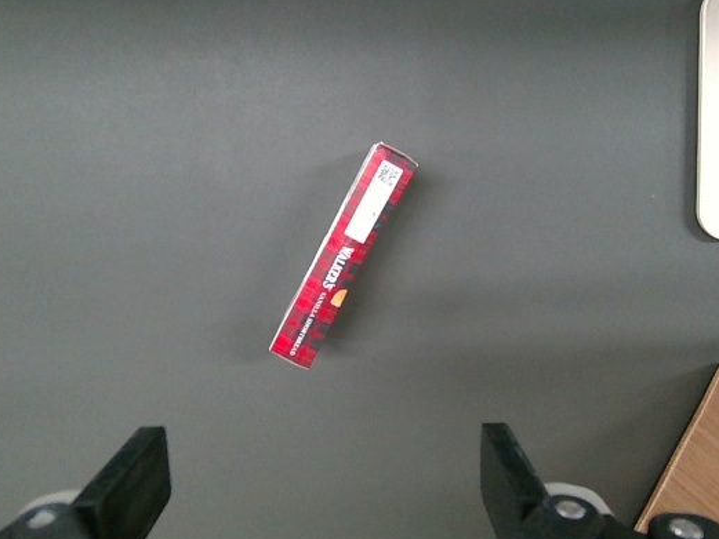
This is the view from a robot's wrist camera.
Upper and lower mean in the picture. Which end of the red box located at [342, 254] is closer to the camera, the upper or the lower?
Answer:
Upper.
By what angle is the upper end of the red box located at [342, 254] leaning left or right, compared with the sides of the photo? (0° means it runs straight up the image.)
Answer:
Right by 28 degrees.
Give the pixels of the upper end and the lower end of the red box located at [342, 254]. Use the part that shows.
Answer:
[397, 149] and [286, 359]
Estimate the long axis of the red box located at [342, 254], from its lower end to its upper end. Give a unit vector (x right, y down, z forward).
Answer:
(0.47, -0.87, -0.19)
